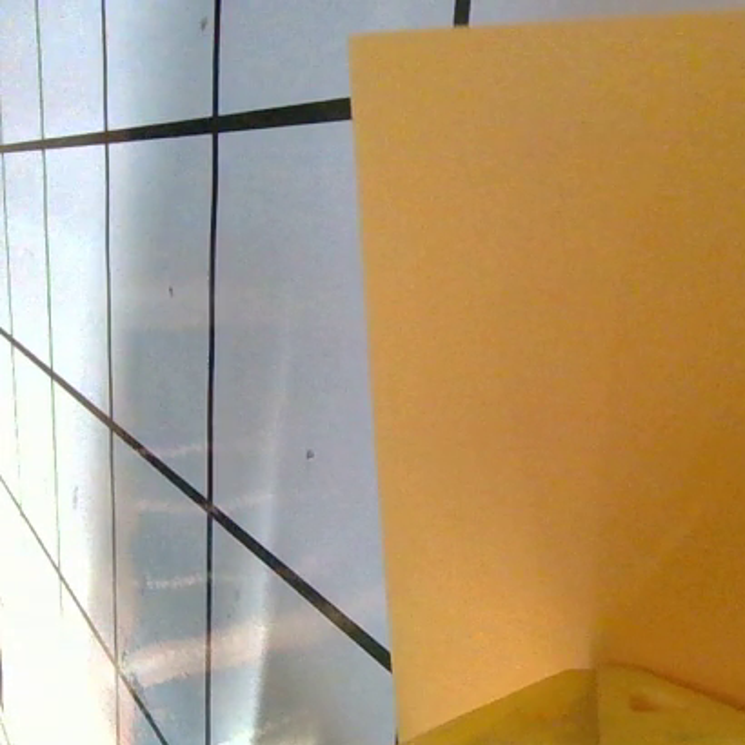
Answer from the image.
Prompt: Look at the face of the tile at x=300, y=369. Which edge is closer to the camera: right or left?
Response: right

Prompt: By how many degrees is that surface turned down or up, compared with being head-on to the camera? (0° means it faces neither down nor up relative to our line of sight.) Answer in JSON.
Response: {"direction": "down", "degrees": 3}

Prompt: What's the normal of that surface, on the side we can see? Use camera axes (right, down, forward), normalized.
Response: [-0.87, 0.02, -0.50]

